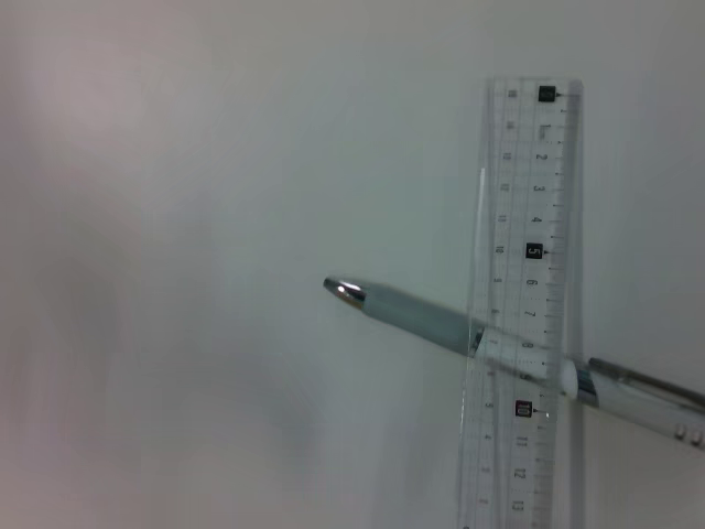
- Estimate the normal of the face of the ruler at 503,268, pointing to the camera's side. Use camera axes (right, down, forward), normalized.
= (-0.23, 0.10, -0.97)
